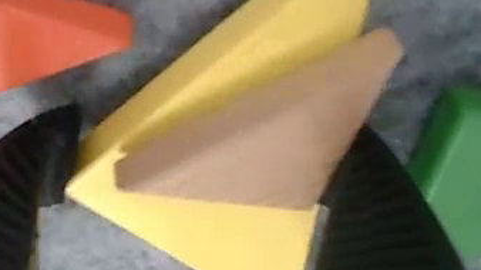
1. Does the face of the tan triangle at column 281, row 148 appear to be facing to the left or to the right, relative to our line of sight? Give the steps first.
Normal (right, down, forward): x=0.33, y=0.66, z=-0.68
Result: right
